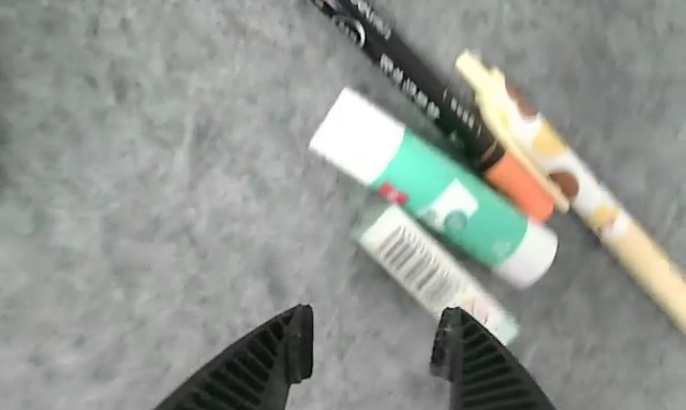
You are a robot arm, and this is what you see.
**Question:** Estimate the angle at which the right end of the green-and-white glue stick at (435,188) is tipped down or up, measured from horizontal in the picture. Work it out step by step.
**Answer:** Ends: right (548,269); left (328,111)
Result: 36° down

